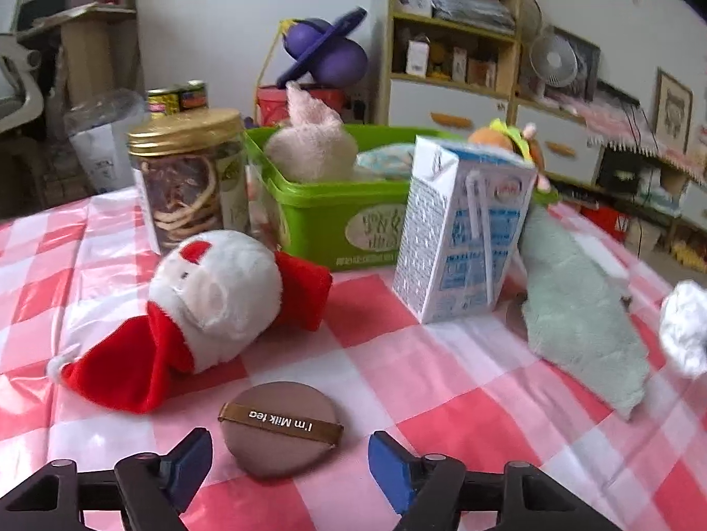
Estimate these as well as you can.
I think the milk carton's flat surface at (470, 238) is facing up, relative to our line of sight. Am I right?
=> No
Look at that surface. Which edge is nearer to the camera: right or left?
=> Left
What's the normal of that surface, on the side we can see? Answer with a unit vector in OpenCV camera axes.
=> x=0.38, y=0.49, z=-0.79
